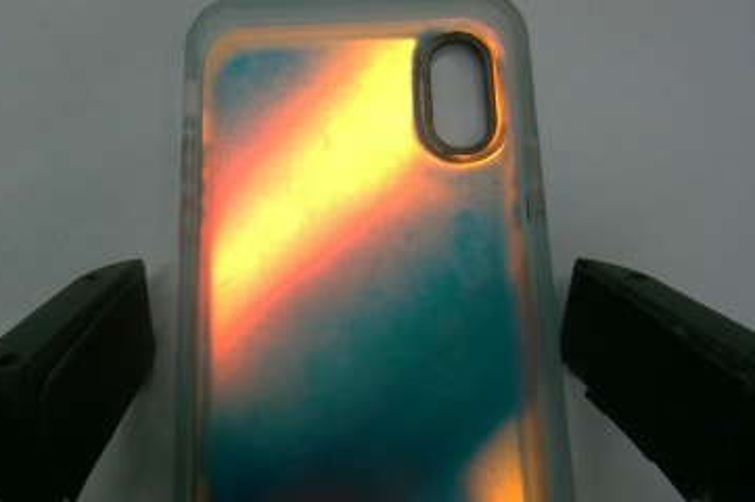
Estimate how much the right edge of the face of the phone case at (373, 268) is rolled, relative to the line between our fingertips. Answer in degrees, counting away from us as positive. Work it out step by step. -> Normal (right, down, forward): [0.14, -0.11, -0.98]
Line between the fingertips: [0.99, 0.00, 0.14]
Result: 0
